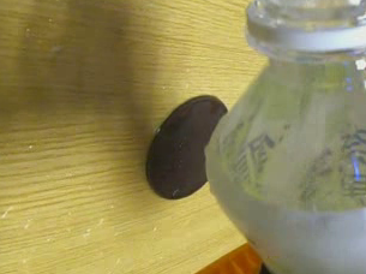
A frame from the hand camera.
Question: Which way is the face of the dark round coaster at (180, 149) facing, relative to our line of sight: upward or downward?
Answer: downward

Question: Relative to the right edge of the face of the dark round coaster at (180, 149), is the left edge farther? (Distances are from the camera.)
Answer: no

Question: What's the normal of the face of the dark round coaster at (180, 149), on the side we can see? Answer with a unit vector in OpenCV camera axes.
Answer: (0.69, 0.42, -0.59)

